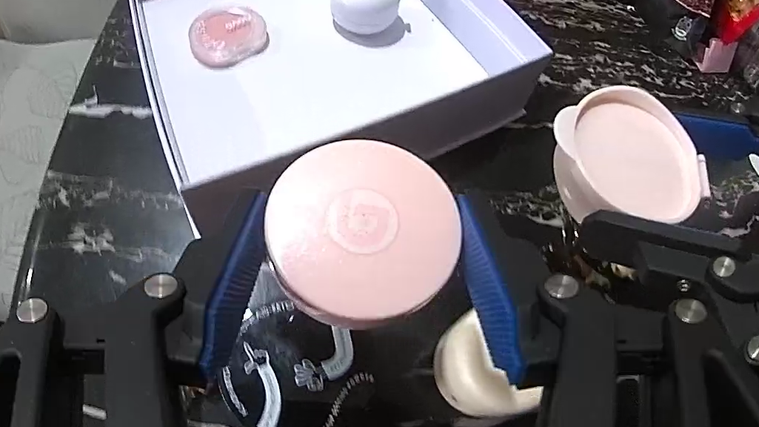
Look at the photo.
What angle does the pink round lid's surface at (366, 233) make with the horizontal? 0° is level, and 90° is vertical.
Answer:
5°
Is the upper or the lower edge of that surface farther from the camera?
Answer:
the upper edge
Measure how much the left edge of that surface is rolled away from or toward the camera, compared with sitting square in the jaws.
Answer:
toward the camera by 5°
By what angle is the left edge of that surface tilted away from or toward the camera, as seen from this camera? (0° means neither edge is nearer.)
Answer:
toward the camera by 6°
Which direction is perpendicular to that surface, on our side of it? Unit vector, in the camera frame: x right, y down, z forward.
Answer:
x=0.13, y=-0.35, z=-0.93
